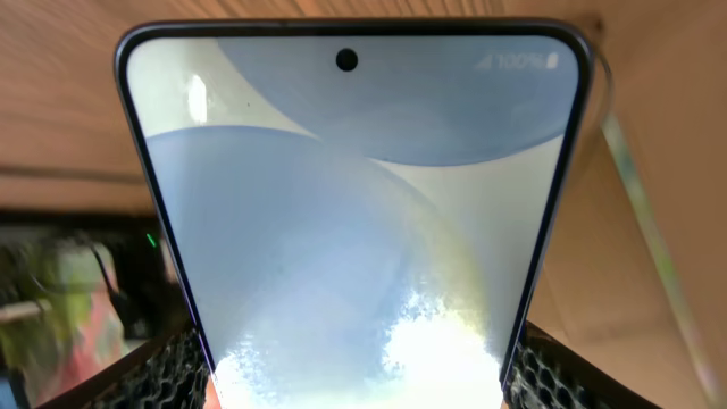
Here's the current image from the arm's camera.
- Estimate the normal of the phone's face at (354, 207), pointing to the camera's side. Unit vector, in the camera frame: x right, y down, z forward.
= [-0.02, 0.45, -0.89]
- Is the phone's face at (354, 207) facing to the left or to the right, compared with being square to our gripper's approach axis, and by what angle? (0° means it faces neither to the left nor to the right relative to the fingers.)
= 1° left
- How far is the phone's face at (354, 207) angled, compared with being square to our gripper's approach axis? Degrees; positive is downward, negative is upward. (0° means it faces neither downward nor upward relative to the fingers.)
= 1
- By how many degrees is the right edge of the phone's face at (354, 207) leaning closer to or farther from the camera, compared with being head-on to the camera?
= 3° closer
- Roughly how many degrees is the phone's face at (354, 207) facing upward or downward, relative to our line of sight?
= 27° down
